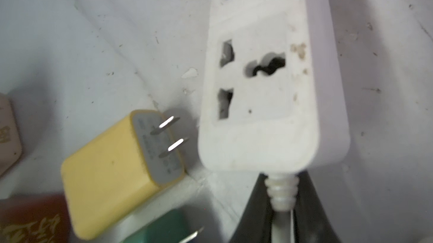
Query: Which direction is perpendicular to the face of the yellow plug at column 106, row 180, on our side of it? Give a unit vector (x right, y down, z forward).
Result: x=-0.44, y=-0.01, z=-0.90
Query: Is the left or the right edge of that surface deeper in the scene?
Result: Left.
